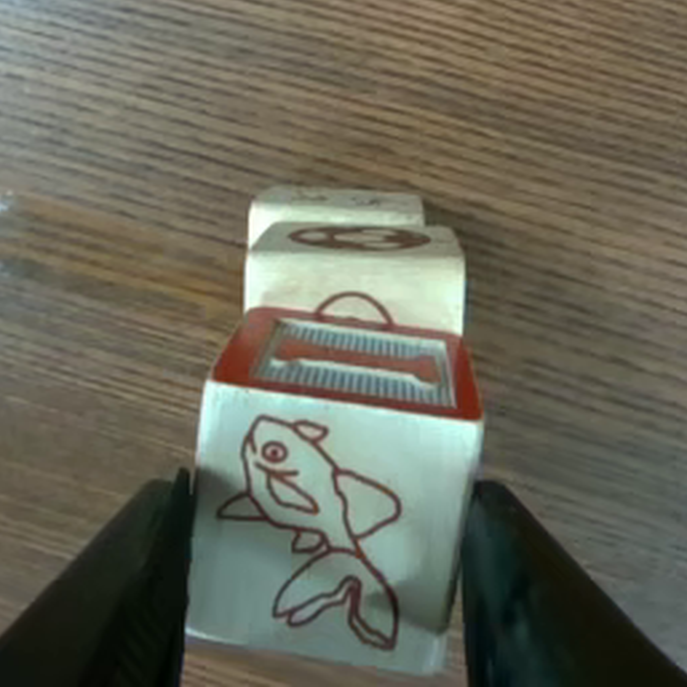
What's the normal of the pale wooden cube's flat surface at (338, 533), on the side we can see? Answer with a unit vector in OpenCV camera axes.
(-0.06, 0.28, -0.96)

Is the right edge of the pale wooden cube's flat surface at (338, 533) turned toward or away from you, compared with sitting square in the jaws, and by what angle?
4 deg toward

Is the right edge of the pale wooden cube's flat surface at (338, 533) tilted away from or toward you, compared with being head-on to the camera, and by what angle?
4 deg toward

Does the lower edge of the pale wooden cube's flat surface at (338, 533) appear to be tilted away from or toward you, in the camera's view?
Away

